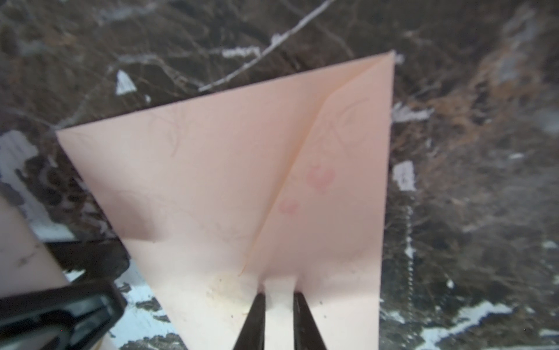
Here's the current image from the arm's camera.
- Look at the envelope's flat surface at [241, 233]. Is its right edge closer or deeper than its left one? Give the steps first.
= Normal (right, down, forward): (-0.09, 0.43, -0.90)
Result: Closer
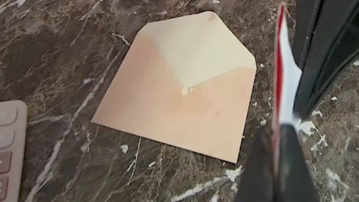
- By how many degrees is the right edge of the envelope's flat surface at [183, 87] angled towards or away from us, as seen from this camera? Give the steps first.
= Normal (right, down, forward): (0.03, -0.48, -0.87)
Result: 2 degrees away
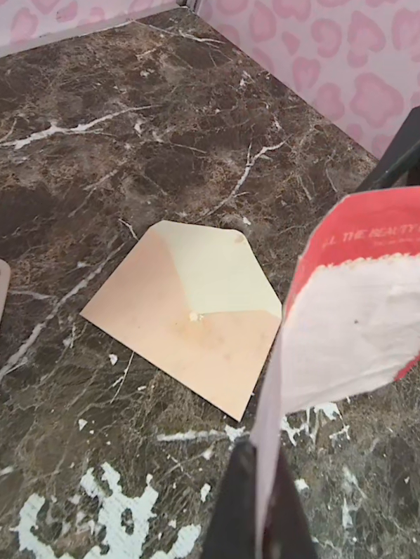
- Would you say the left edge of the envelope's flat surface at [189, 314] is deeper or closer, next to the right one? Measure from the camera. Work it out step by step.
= Normal (right, down, forward): (0.32, -0.52, -0.79)
Result: Closer
